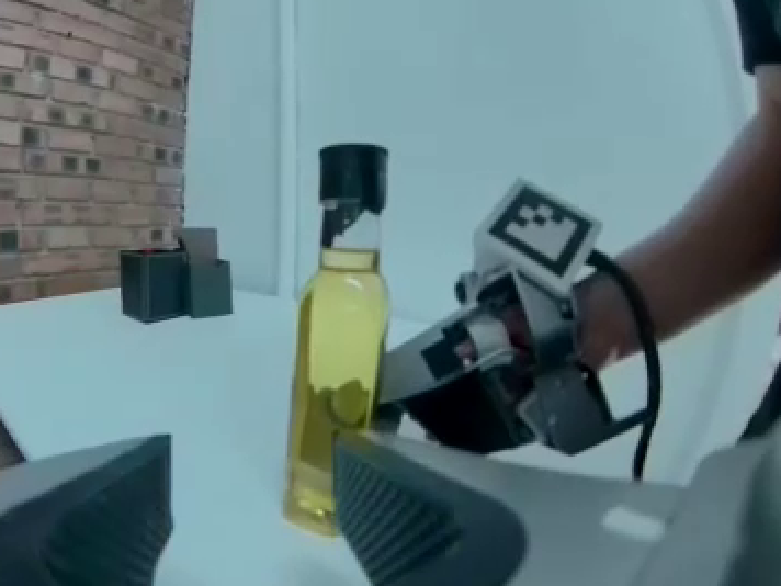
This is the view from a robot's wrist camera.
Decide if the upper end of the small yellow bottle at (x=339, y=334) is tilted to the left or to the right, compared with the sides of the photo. right
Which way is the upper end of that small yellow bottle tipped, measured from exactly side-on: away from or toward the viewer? toward
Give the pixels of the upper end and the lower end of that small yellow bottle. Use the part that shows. (x=360, y=145) and (x=300, y=529)
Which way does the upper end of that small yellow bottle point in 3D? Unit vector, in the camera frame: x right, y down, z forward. x=0.15, y=-0.98, z=-0.16
